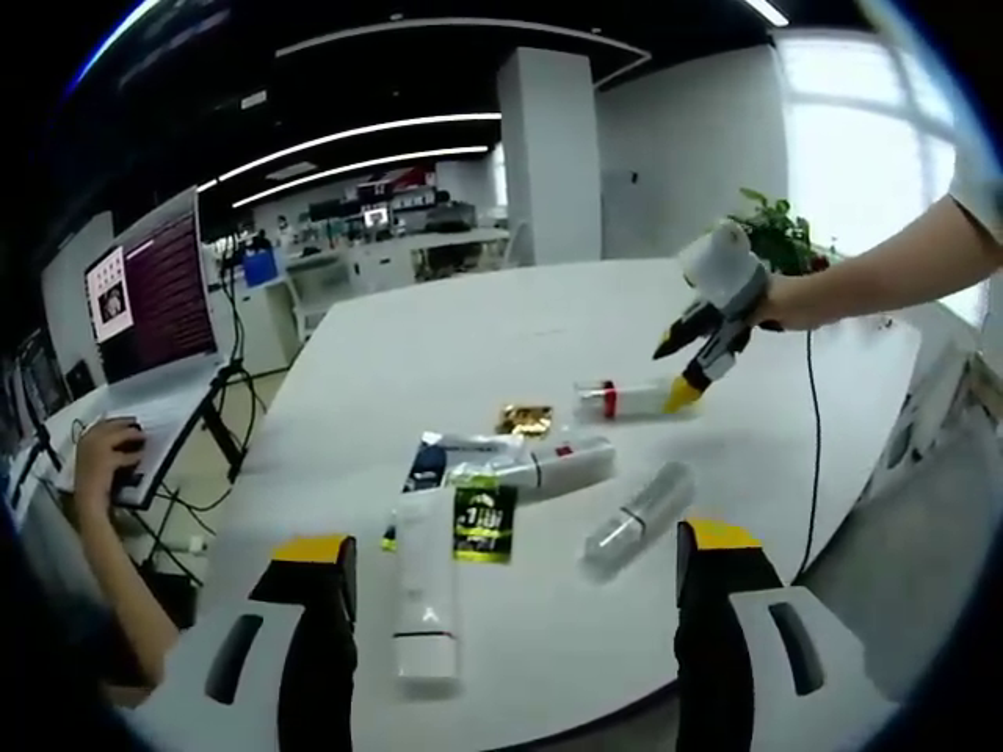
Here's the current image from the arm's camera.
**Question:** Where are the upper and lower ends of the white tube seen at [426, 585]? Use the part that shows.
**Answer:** [426, 488] and [431, 680]

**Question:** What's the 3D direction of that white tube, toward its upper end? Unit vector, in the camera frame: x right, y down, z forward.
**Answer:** x=-0.15, y=-0.42, z=0.90

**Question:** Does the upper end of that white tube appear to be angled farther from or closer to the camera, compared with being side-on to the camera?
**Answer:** Farther from the camera

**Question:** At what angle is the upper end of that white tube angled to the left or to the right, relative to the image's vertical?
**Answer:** 1 degree to the left

